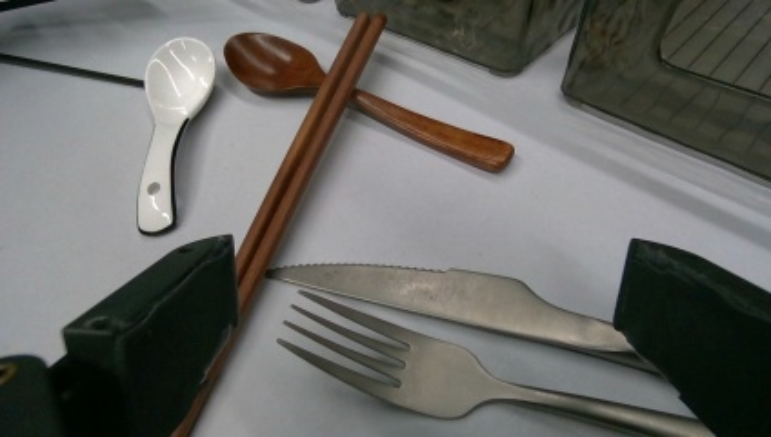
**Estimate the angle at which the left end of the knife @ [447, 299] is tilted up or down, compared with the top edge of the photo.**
11° up

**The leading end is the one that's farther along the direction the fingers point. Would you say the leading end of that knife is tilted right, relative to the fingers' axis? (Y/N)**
N

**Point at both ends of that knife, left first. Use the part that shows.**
[269, 263] and [660, 342]

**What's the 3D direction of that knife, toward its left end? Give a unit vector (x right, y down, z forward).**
[-0.95, -0.14, 0.29]

